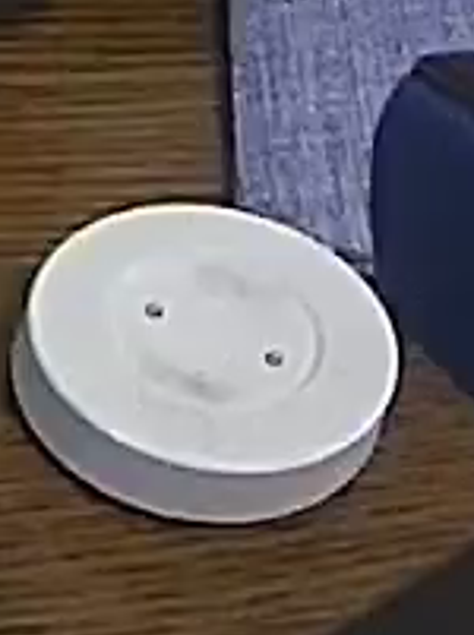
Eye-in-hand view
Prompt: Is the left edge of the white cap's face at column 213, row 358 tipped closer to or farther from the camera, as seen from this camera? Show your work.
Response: Normal (right, down, forward): (0.21, -0.70, -0.68)
Result: Closer to the camera.

